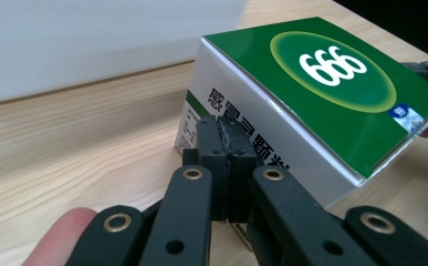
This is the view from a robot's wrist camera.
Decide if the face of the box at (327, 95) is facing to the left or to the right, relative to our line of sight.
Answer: right
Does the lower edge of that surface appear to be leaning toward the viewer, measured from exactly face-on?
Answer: yes
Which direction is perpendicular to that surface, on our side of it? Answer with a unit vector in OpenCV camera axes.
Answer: (0.25, -0.62, -0.75)
